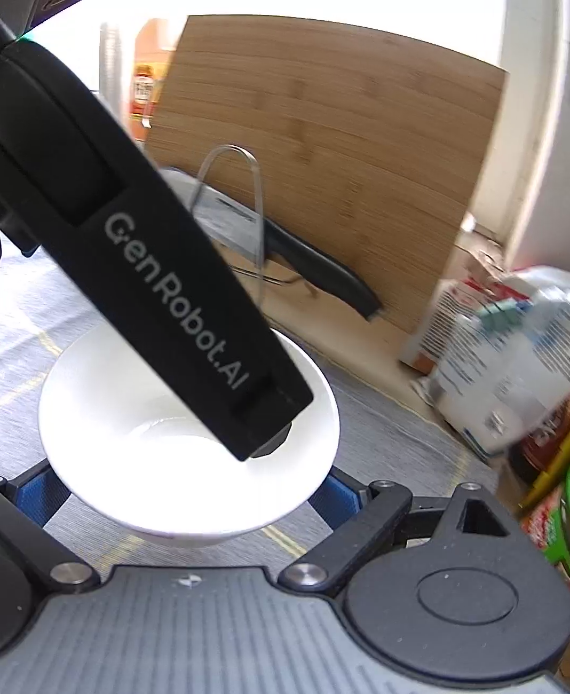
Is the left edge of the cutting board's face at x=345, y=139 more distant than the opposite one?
yes
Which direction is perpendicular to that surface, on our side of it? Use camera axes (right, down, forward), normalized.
(-0.43, 0.16, -0.89)
